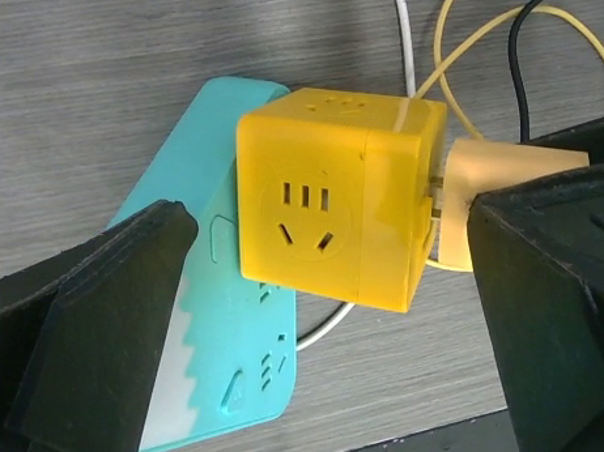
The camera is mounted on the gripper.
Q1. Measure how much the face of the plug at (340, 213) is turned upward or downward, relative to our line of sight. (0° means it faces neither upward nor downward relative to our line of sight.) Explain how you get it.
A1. Normal (right, down, forward): [-0.37, 0.37, -0.85]
Result: Down by 22 degrees

